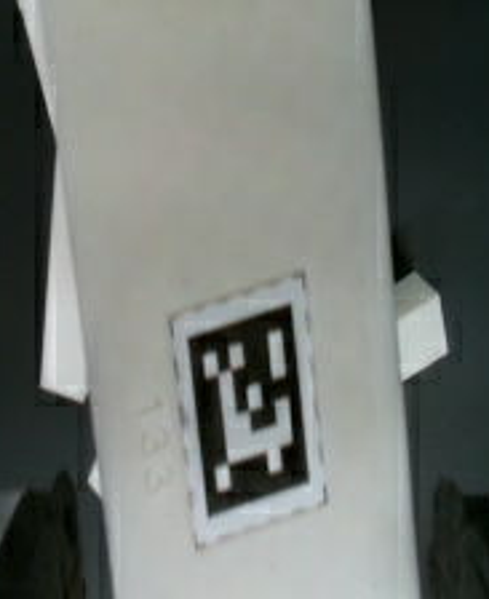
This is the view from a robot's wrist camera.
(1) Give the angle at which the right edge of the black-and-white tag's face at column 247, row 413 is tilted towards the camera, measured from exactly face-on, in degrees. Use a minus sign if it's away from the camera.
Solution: -5
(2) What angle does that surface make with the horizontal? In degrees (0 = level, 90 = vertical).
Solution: 10°
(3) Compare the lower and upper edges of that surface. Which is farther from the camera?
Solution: the lower edge
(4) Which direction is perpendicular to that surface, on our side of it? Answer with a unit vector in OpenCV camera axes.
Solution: x=0.08, y=0.09, z=-0.99
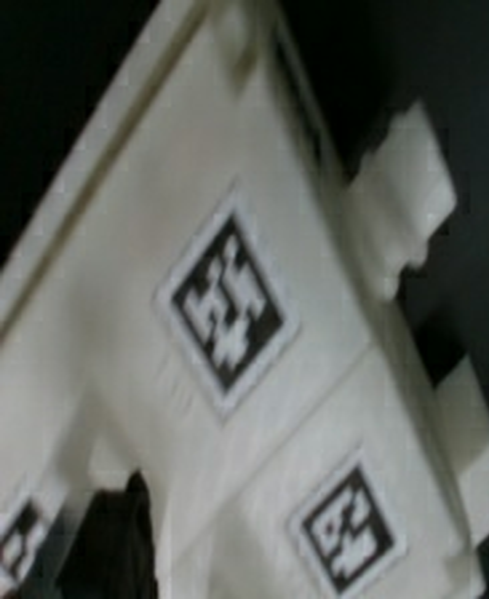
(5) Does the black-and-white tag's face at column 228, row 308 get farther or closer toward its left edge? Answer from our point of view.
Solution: farther
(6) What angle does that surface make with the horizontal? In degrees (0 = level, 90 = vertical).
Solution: 1°
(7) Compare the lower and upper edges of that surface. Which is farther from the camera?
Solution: the lower edge
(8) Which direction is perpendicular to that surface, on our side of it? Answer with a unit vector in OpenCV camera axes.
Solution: x=-0.11, y=0.46, z=-0.88
